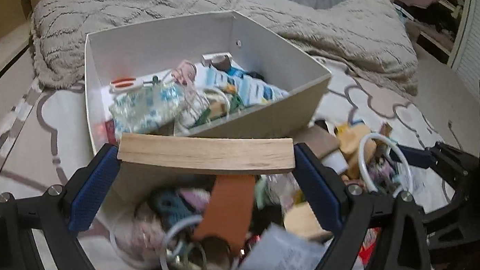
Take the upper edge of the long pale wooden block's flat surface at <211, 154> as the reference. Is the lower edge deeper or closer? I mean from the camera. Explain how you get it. Normal (right, down, forward): (0.11, -0.35, -0.93)
Result: Closer.
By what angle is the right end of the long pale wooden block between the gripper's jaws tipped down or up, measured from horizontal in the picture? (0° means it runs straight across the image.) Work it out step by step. Ends: right <294, 157>; left <119, 145>
Result: 4° down.
